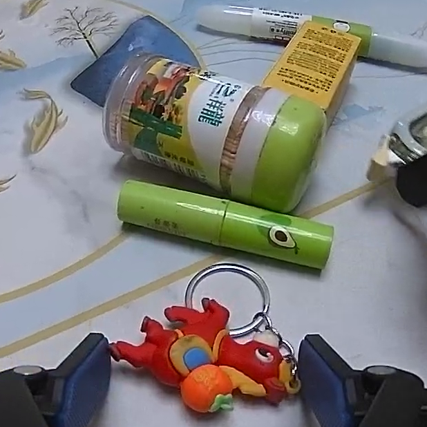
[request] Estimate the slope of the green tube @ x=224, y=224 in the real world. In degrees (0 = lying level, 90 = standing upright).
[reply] 1°
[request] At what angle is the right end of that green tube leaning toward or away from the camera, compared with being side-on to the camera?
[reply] toward by 6°
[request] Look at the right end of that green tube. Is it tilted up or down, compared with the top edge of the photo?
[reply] down
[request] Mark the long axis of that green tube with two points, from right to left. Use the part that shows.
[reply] x=330, y=250 and x=118, y=198
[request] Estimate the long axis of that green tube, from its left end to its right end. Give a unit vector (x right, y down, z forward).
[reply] (0.96, 0.23, -0.12)
